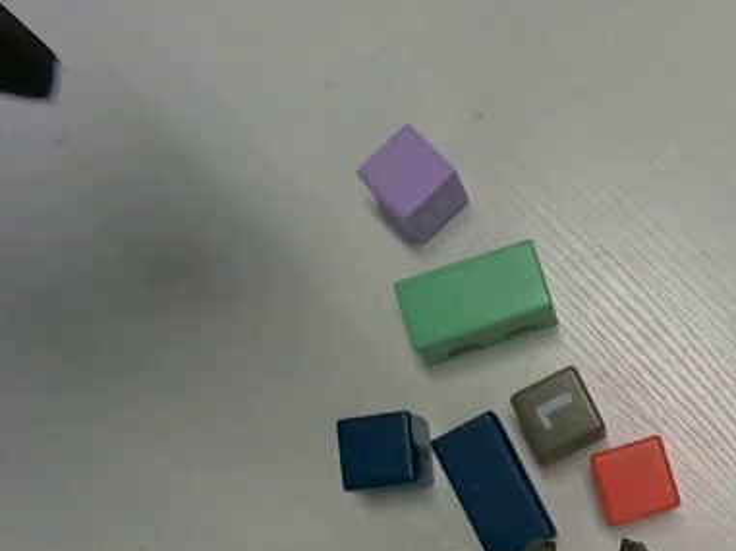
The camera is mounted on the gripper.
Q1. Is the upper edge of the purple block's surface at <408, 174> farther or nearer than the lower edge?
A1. Farther

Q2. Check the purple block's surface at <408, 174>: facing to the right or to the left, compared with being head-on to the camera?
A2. To the left

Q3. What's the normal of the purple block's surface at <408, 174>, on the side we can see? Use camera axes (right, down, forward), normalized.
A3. x=-0.30, y=-0.27, z=-0.91

